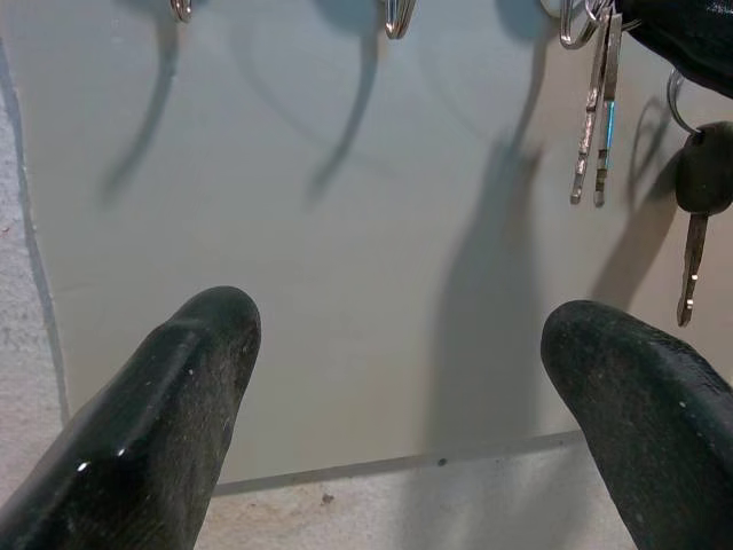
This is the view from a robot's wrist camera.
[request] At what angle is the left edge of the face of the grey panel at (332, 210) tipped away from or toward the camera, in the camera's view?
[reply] Toward by 8 degrees.
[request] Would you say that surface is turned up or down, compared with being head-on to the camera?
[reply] Down.
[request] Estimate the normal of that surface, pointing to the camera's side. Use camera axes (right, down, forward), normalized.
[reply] (0.20, 0.31, -0.93)
